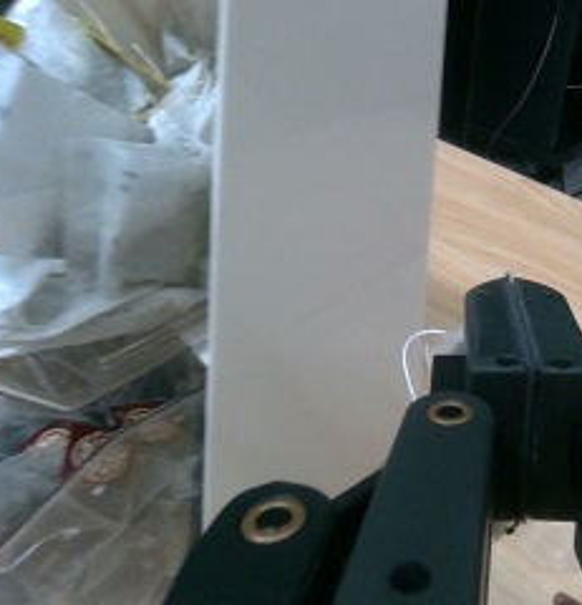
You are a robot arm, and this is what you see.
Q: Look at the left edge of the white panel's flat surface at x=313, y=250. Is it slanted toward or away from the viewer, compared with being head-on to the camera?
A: toward
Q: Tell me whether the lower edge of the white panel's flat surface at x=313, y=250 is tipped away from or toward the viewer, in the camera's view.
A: away
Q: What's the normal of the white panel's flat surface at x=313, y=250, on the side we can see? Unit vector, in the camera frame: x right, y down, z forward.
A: [0.58, 0.48, -0.66]
